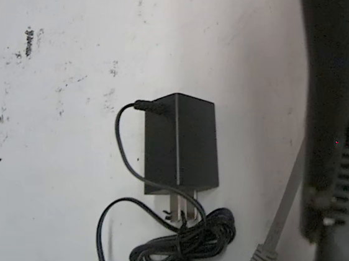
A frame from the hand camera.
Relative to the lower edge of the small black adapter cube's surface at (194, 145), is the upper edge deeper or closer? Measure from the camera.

Deeper.

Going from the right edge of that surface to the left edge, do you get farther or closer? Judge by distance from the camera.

Closer.

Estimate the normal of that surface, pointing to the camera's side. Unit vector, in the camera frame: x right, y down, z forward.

x=0.71, y=-0.18, z=-0.68

